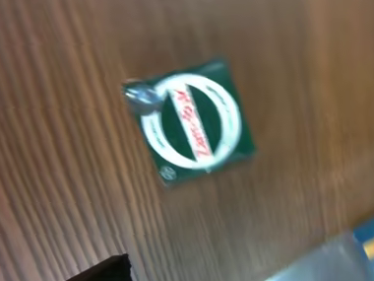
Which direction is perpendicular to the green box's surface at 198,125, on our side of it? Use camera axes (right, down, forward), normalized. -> (-0.12, 0.22, -0.97)
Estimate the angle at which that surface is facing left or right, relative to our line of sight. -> 5 degrees left
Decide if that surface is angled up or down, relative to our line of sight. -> Down
